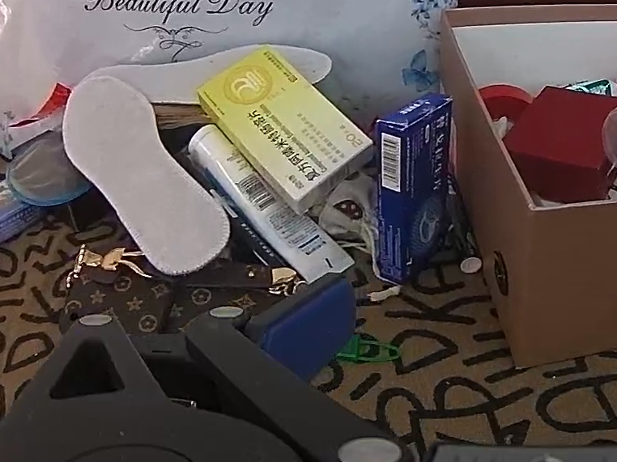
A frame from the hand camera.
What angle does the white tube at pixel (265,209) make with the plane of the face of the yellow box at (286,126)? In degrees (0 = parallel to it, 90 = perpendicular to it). 14 degrees
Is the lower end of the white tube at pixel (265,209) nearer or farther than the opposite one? Nearer
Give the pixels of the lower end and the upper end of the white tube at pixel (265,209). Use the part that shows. (339,281) and (194,135)
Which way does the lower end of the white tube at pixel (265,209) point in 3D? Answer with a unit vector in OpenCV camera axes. x=0.72, y=0.68, z=-0.14
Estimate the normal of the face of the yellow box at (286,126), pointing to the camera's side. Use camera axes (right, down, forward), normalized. x=-0.10, y=-0.44, z=-0.89
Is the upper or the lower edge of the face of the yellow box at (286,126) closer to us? The lower edge
